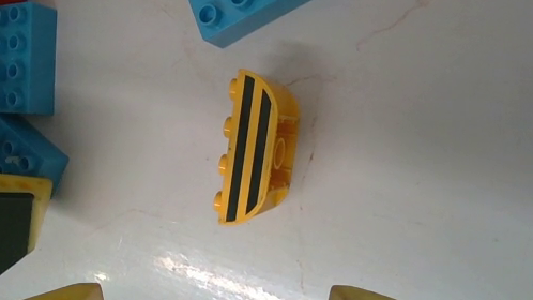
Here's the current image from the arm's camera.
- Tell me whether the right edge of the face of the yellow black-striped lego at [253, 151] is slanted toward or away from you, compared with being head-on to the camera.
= toward
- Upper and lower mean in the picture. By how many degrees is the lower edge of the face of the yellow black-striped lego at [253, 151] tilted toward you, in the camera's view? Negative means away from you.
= -1
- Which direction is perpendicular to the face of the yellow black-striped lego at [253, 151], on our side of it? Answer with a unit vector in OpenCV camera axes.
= (-0.33, 0.02, -0.94)
